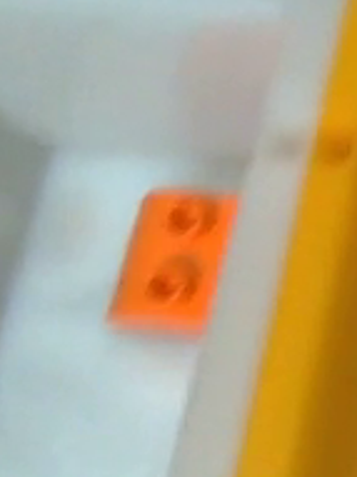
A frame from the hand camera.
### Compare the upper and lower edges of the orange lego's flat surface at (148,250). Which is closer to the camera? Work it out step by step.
Normal (right, down, forward): x=-0.60, y=-0.28, z=-0.75
Result: the lower edge

